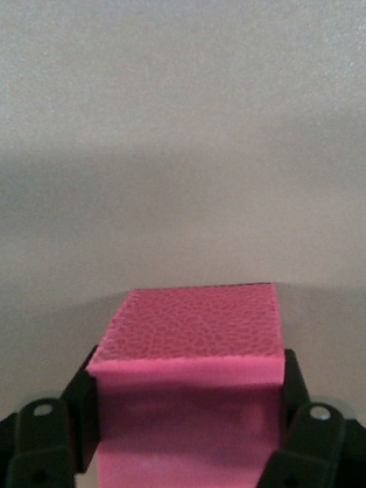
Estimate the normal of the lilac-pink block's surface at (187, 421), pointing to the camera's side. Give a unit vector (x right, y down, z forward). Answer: x=-0.09, y=0.30, z=-0.95
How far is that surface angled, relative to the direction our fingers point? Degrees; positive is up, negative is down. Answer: -9
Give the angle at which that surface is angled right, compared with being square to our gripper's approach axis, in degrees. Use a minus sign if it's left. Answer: -1
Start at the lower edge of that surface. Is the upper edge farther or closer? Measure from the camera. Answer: Closer
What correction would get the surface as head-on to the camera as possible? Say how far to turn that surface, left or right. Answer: Turn it 5 degrees right
